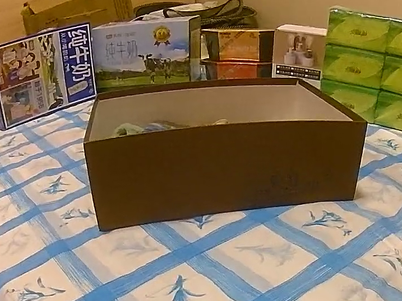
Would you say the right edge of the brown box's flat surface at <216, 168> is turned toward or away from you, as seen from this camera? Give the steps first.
Normal (right, down, forward): [0.16, 0.37, -0.92]
Result: Away from me
